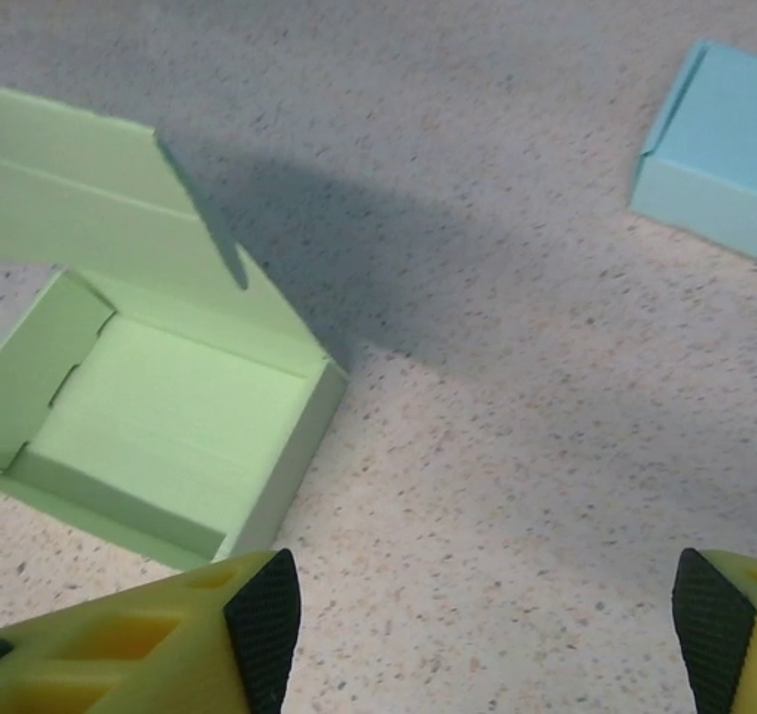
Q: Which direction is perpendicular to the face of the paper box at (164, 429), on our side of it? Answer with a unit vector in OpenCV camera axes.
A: [-0.18, -0.41, -0.89]
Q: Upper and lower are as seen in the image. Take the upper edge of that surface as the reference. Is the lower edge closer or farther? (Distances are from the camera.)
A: closer
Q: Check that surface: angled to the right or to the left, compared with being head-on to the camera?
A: to the left
